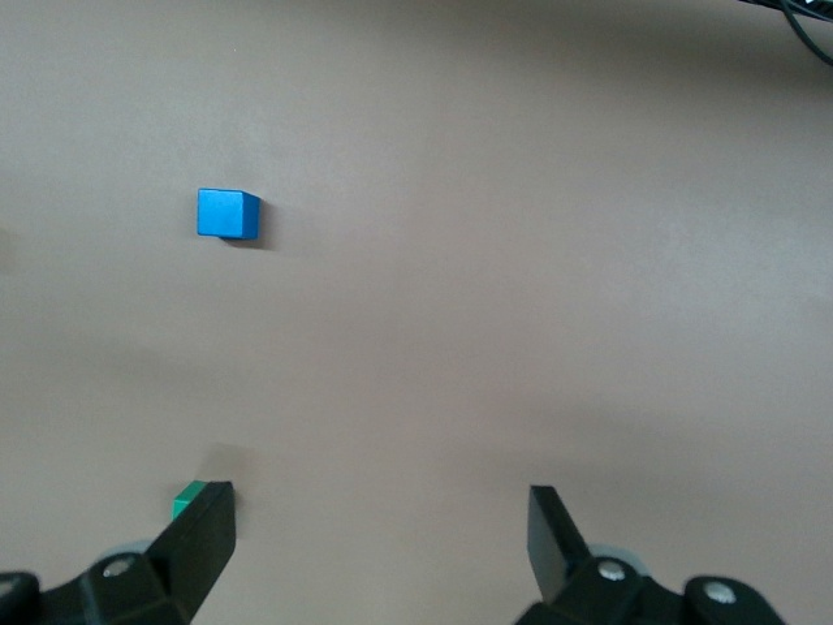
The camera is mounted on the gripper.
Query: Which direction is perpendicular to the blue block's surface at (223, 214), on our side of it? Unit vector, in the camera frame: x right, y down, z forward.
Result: x=0.02, y=0.13, z=-0.99
